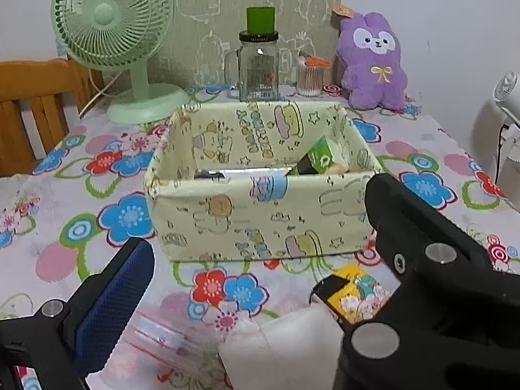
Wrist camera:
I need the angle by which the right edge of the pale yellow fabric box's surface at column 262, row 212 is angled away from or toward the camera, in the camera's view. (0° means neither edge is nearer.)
Away from the camera by 6°.
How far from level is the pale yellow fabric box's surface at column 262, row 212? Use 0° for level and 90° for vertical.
89°.
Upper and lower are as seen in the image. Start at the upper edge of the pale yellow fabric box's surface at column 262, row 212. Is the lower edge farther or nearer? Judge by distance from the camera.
Farther.
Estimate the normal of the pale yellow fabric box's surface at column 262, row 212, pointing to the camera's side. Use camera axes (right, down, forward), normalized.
x=0.06, y=0.63, z=-0.77
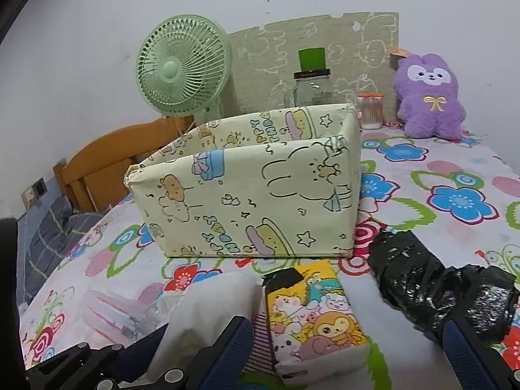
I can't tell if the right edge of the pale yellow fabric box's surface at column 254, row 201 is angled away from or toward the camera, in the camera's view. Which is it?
Toward the camera.
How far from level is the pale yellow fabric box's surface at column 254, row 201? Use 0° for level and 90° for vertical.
89°.
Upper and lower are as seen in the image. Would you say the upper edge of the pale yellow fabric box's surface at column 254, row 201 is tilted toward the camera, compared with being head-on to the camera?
Yes.
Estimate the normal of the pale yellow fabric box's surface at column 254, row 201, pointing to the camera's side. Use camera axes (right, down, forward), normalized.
x=-0.30, y=0.48, z=-0.82
